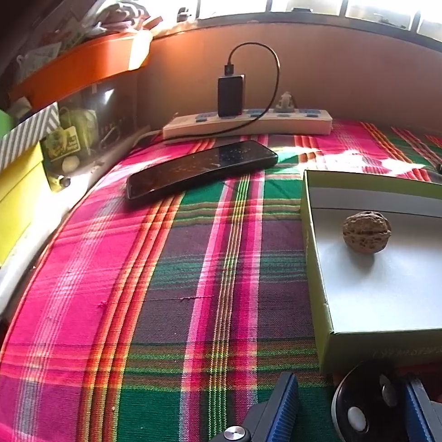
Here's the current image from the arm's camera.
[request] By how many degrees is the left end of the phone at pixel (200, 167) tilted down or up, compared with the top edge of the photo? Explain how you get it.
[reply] Ends: left (126, 193); right (277, 150)
Result: 16° down
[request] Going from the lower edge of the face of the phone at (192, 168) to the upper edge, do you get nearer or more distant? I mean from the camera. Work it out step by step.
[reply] Normal (right, down, forward): [-0.14, -0.82, -0.55]
Result: more distant
